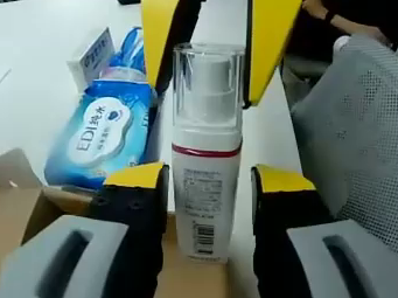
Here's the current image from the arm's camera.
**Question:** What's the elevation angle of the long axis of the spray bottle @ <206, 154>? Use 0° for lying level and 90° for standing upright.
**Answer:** 61°

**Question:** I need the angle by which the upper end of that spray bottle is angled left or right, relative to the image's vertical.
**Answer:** Right by 1°

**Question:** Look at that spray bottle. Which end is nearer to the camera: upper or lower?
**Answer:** Upper

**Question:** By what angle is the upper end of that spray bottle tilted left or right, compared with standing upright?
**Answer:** Right by 1°

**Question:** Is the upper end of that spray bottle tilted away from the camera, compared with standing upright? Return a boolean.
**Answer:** True

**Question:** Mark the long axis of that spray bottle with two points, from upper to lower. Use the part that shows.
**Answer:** <208, 45> and <205, 261>

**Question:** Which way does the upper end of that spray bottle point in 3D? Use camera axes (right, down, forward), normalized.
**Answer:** [0.01, -0.90, -0.44]

